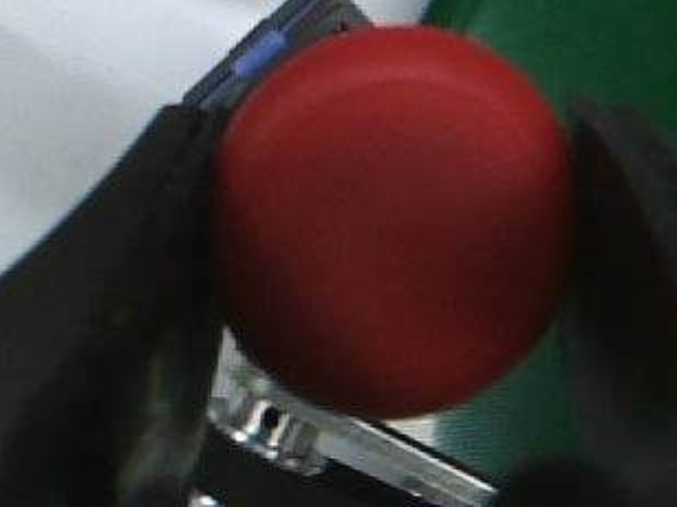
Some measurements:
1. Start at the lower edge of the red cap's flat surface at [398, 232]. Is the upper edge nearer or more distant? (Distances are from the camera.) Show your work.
Normal (right, down, forward): [0.04, 0.17, -0.98]
Result: nearer
